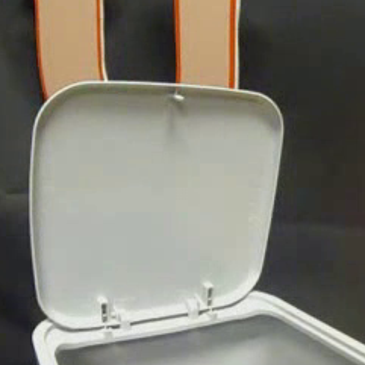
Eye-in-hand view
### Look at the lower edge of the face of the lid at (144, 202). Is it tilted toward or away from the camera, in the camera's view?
Away.

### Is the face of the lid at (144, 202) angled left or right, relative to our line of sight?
Right.

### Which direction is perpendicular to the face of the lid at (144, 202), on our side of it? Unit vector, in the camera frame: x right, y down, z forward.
(0.45, 0.29, -0.85)

